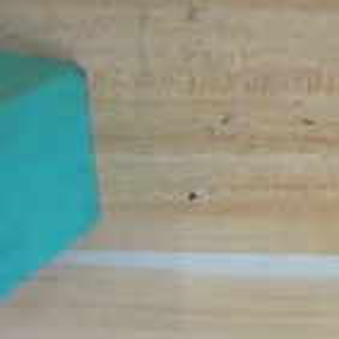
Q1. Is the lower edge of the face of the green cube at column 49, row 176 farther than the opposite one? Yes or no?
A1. yes

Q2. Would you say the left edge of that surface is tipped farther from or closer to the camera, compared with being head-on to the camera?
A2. closer

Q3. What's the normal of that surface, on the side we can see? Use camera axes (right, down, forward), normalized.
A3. [0.88, 0.14, -0.46]

